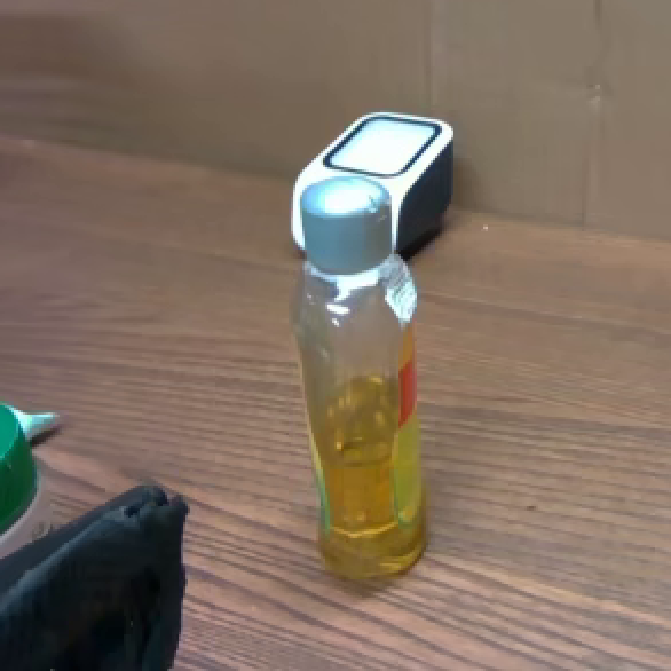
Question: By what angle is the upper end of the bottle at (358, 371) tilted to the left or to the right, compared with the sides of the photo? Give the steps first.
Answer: Ends: upper (345, 177); lower (373, 577)
Result: Left by 4°

